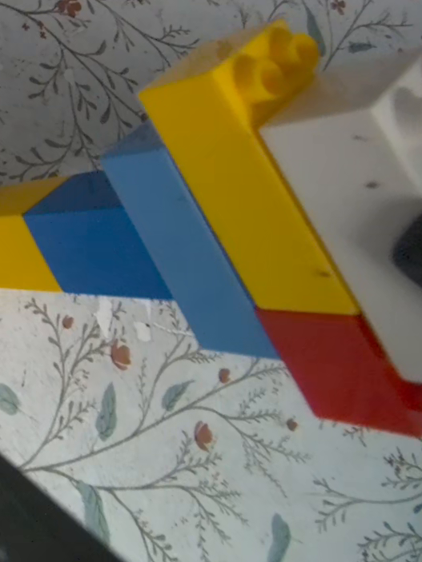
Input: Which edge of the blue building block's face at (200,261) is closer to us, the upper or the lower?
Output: The upper edge
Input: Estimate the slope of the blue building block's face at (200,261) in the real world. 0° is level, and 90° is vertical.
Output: 90 degrees
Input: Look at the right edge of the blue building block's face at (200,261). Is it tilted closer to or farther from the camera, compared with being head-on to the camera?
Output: Closer to the camera
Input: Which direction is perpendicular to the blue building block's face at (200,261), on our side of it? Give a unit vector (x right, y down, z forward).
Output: (-0.42, 0.51, -0.75)
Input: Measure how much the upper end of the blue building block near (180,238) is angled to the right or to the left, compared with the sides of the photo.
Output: 28 degrees to the left
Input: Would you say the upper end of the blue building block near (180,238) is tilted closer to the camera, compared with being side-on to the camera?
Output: Yep
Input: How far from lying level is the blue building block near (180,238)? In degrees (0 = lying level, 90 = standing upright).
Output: 0 degrees
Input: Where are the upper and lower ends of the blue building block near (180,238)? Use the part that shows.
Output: (123,131) and (244,362)
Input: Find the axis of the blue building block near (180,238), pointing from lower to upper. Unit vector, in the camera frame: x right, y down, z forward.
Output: (-0.31, -0.86, -0.41)
